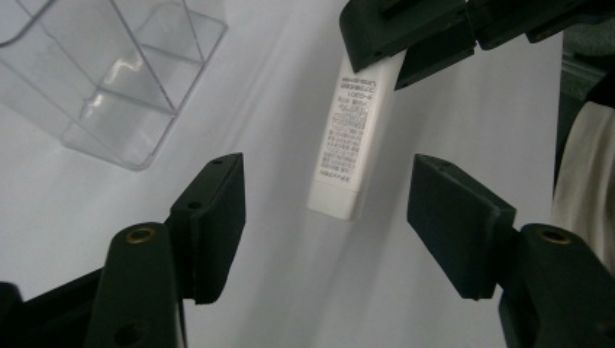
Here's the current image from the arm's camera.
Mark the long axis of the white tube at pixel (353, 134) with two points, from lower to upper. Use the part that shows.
(330, 215) and (378, 46)
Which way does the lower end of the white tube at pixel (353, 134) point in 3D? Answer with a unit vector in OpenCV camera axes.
(-0.26, 0.96, 0.09)
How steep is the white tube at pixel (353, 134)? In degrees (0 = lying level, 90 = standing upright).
27°.
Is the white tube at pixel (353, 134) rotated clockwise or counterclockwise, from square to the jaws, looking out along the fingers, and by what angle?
15° CW.
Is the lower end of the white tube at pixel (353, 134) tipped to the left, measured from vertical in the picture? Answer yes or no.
Yes.
